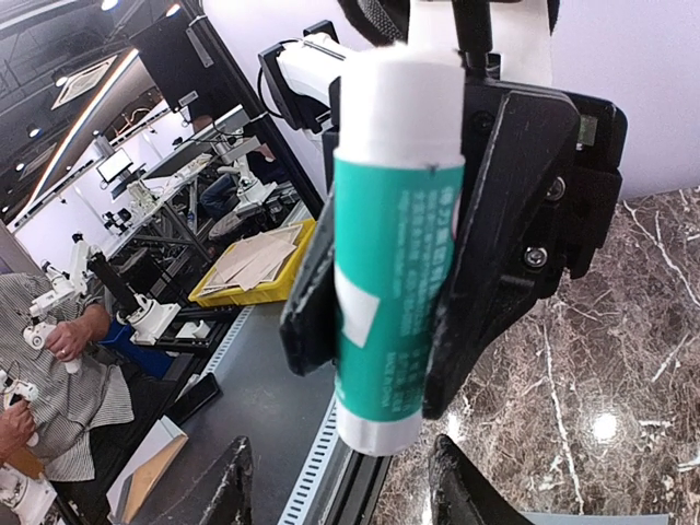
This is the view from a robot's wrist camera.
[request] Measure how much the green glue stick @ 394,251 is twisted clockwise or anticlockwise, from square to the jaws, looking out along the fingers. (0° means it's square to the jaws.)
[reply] 2° clockwise
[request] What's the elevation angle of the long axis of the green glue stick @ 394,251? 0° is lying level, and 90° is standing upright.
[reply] 59°
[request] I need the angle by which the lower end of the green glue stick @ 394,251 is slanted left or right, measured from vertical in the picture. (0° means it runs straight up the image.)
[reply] 5° left
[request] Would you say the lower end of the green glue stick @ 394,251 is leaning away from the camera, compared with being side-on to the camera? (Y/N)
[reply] Y
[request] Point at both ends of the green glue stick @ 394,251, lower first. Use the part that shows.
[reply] 370,455 and 406,45
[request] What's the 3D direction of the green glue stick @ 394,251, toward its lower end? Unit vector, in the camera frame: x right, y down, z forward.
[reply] (-0.04, 0.91, 0.42)
